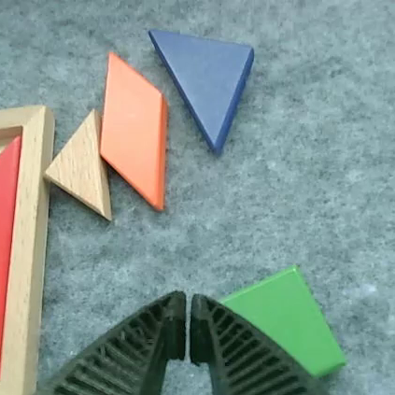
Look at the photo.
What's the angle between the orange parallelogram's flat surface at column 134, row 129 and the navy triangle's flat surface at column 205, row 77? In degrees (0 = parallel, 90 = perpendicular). 1°.
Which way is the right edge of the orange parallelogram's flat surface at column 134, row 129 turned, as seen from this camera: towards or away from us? Towards.
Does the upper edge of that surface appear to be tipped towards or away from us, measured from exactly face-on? Away.
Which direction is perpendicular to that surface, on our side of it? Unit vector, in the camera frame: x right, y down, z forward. x=-0.18, y=-0.35, z=-0.92
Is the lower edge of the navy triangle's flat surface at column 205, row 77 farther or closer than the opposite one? Closer.
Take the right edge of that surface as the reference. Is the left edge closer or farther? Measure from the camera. Farther.
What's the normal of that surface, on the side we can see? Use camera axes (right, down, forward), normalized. x=-0.17, y=-0.35, z=-0.92
